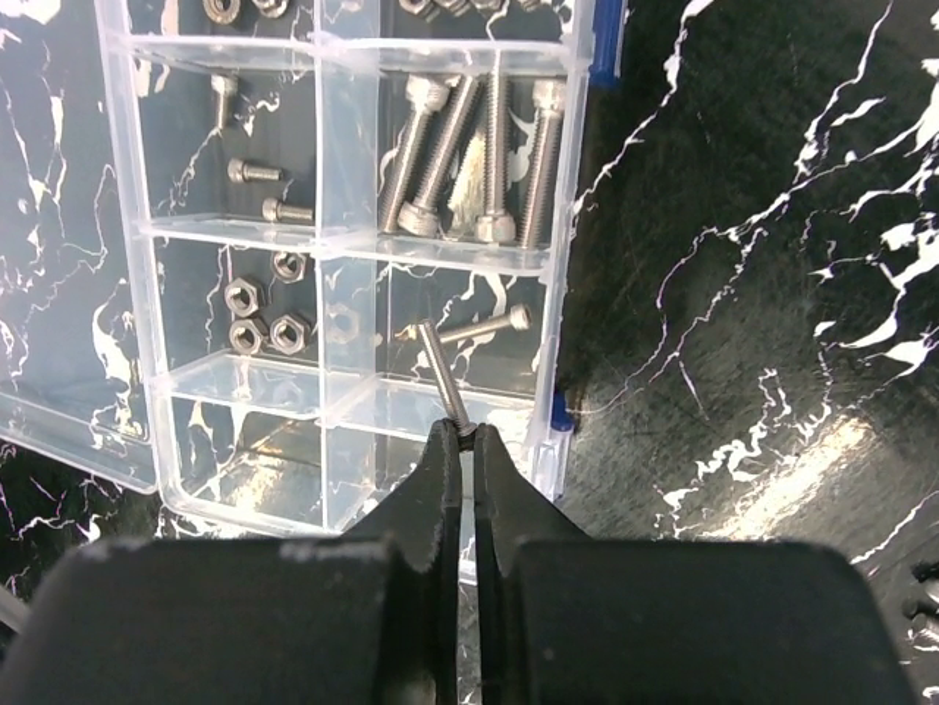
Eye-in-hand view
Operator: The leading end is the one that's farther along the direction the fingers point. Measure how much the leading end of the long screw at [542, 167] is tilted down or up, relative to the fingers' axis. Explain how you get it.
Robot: Ends: upper [555, 79]; lower [530, 248]
Axis, lower to upper (right, down, forward): [0.11, -0.93, -0.36]
Fingers: [0.00, -0.76, 0.65]
Result: Up by 62°
